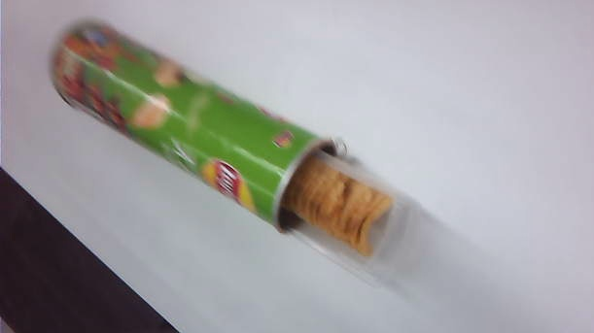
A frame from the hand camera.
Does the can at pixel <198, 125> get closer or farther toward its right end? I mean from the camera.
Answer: Closer.
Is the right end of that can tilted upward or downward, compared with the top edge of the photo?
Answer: Downward.
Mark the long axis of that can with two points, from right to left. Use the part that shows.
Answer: <313, 190> and <57, 45>
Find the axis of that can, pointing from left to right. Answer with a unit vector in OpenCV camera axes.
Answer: [0.81, 0.44, -0.39]
